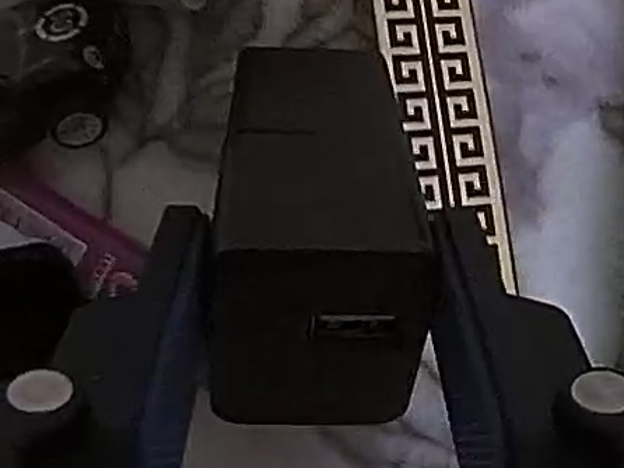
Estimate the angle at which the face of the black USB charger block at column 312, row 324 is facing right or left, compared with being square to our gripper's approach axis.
4 deg right.
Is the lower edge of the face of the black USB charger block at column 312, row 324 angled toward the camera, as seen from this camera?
No.
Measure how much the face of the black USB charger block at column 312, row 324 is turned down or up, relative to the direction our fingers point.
14 deg down.
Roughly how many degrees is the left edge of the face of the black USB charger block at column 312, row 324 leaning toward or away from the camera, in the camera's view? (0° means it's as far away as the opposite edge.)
6 deg toward the camera.
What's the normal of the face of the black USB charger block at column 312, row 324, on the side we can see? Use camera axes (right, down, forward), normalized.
[0.07, 0.70, -0.71]
